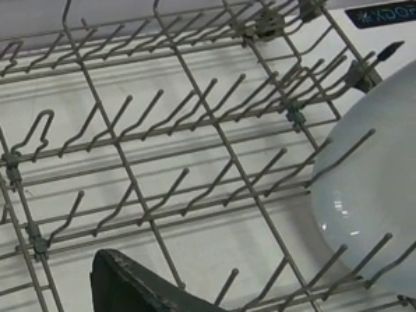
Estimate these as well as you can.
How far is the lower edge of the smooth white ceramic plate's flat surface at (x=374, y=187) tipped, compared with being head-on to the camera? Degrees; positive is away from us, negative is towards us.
6

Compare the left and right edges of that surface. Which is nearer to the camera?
right

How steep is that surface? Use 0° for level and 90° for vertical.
68°

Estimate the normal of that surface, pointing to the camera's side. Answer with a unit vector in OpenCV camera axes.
[-0.54, 0.06, -0.84]

